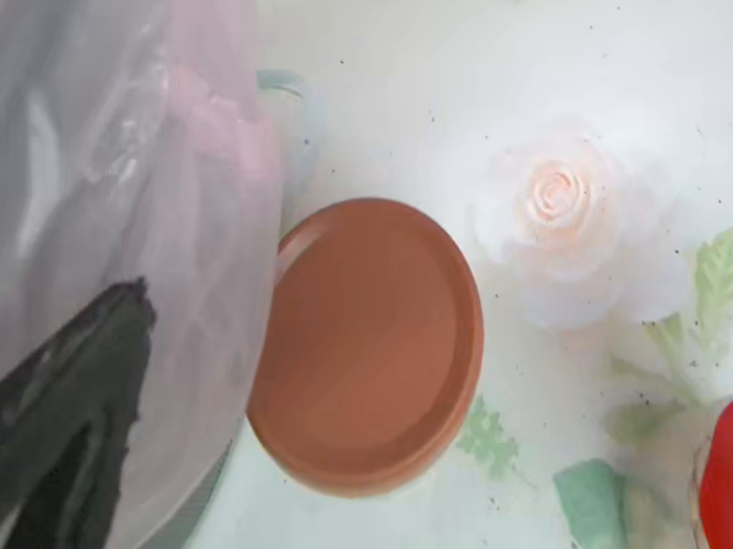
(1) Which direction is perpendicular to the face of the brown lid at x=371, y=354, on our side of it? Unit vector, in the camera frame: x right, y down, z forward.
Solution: (0.06, -0.28, -0.96)
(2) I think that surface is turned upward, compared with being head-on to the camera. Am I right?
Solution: yes
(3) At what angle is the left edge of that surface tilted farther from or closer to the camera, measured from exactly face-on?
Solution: 4° closer
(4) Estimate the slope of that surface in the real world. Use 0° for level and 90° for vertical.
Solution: 7°
